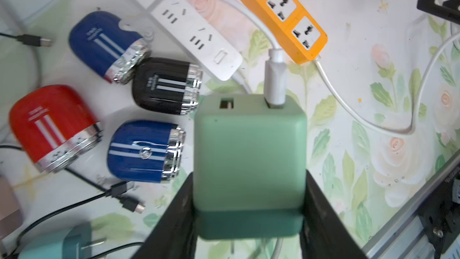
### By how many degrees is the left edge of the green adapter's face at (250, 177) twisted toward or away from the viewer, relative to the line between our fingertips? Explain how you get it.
Normal (right, down, forward): (0.00, 0.33, -0.94)
Line between the fingertips: (1.00, 0.01, -0.09)
Result: 5 degrees toward.

